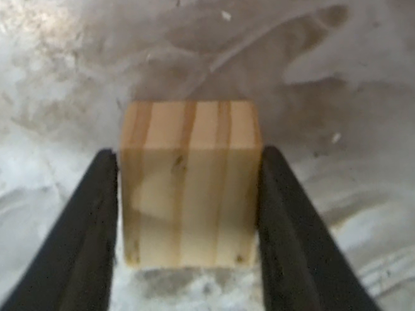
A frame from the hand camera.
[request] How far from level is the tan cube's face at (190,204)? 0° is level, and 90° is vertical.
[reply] 4 deg
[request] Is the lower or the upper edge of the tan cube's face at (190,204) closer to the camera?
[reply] the upper edge
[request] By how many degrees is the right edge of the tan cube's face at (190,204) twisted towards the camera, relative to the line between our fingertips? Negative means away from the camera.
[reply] 0
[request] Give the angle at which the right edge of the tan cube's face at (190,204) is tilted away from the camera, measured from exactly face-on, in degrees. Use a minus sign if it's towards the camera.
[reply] 1
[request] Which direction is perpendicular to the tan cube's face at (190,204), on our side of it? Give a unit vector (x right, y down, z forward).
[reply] (0.04, 0.61, -0.79)
